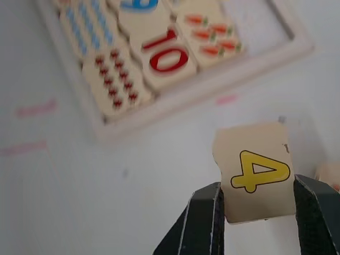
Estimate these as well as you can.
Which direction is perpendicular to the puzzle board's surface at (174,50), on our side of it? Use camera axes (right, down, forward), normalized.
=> [-0.16, -0.33, -0.93]
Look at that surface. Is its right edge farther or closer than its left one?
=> closer
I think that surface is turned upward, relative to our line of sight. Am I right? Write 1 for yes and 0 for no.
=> 1
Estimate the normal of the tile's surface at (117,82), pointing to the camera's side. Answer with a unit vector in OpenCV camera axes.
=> [-0.21, -0.32, -0.92]
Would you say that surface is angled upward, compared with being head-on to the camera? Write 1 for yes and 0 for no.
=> 1
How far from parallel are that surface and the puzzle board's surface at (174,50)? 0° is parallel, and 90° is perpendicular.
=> 3°
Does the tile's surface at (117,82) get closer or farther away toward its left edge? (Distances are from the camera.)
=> farther away
